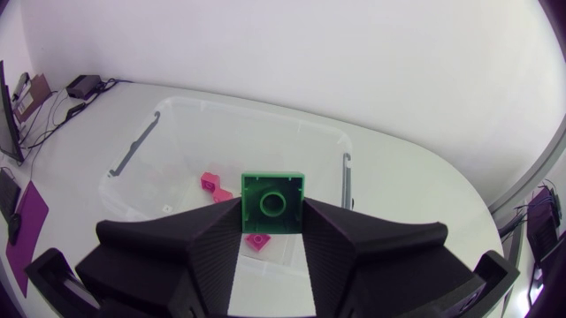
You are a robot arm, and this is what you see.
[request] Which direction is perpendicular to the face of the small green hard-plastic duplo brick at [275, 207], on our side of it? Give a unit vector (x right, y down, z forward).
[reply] [0.08, 0.08, -0.99]
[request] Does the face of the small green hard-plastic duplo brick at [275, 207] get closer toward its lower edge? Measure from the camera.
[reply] no
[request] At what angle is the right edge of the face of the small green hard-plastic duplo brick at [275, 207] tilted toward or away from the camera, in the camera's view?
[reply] away from the camera by 2°
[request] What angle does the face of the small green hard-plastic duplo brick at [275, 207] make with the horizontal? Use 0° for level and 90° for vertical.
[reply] 43°
